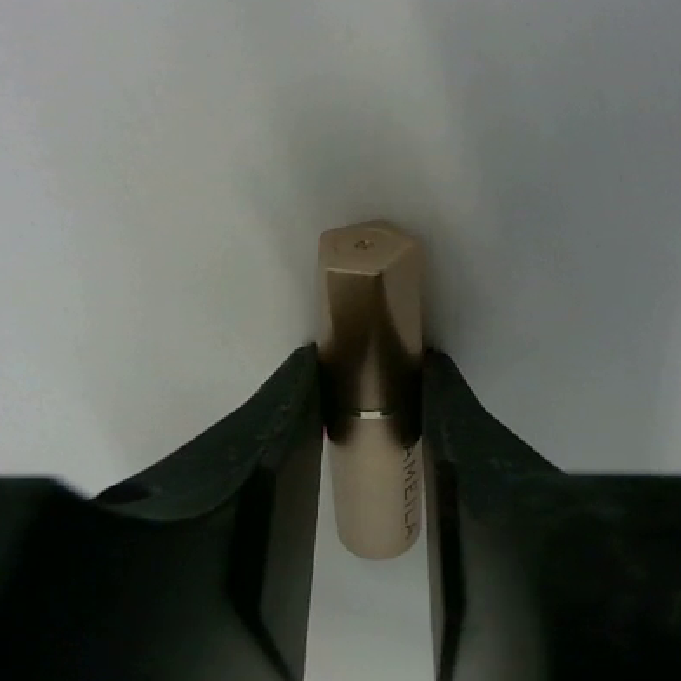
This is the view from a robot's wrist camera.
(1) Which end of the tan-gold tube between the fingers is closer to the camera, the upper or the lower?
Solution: Upper.
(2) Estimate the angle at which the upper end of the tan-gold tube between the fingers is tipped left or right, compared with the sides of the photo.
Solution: Left by 1°.
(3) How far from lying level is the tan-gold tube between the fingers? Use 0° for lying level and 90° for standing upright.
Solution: 6°.
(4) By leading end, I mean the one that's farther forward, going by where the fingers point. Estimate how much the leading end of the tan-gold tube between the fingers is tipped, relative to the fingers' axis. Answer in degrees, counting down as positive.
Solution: -68
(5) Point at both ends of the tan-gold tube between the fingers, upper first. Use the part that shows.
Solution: column 368, row 221 and column 376, row 558
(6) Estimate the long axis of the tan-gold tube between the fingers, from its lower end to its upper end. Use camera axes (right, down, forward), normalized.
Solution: (-0.04, -0.84, -0.54)
